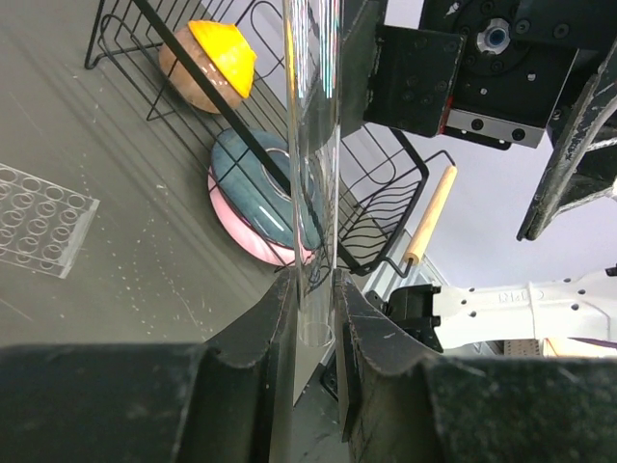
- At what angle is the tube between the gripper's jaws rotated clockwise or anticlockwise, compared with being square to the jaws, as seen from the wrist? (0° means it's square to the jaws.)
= 0 deg
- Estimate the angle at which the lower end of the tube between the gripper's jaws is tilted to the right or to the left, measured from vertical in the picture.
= 1 deg to the right
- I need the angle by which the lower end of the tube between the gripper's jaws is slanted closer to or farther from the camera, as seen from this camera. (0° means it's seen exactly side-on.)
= 36 deg farther from the camera
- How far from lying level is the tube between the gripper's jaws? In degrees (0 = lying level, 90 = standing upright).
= 45 deg
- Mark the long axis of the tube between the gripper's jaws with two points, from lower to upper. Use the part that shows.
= (317,346) and (311,0)
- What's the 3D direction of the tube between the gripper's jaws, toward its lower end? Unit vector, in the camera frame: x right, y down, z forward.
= [0.02, 0.80, 0.60]
